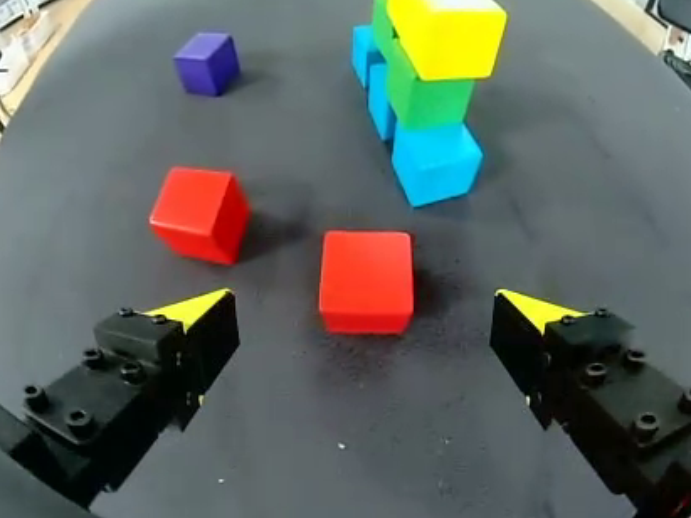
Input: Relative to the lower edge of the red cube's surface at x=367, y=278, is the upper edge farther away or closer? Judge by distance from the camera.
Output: Farther away.
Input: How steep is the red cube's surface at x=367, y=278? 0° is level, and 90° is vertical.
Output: 0 deg.
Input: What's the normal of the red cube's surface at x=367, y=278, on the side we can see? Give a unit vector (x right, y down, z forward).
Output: (-0.04, -0.41, -0.91)
